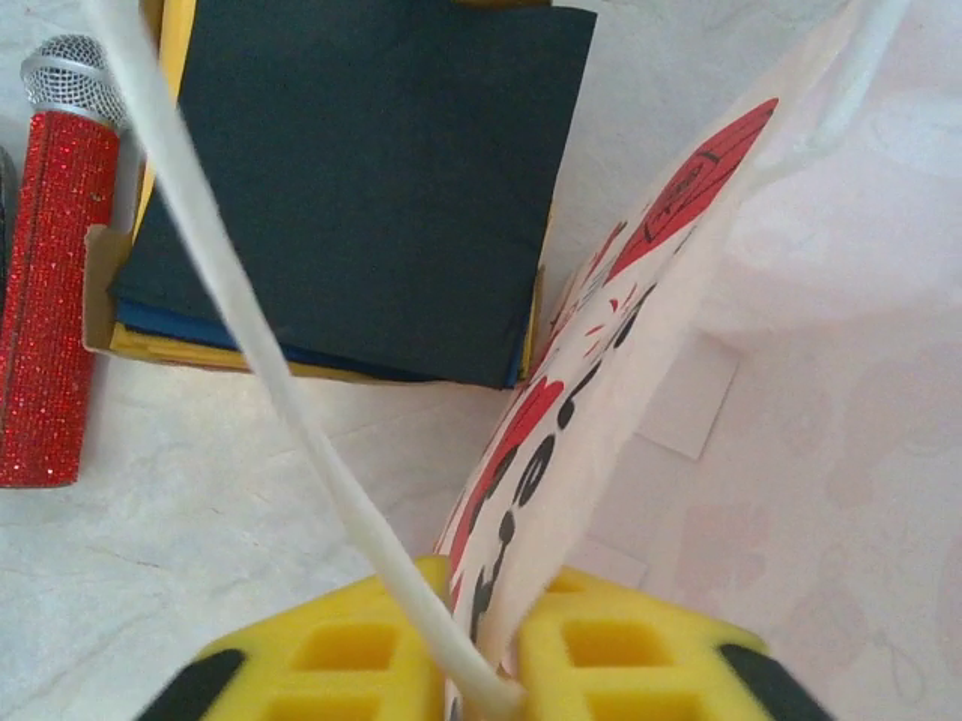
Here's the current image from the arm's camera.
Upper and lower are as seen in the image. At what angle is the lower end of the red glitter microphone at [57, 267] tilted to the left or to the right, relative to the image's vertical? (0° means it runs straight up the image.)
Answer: Left by 5°
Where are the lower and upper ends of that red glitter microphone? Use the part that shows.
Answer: [39, 488] and [77, 33]
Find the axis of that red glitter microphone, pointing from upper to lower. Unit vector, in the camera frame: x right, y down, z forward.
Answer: x=-0.04, y=1.00, z=-0.07
